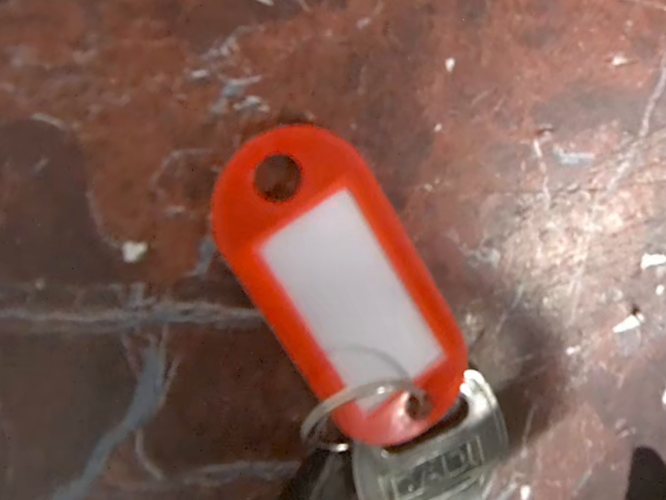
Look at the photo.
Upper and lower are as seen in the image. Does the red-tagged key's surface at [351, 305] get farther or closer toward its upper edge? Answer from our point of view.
Closer
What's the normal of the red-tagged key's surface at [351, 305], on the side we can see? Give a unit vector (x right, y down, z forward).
(0.06, 0.32, -0.95)
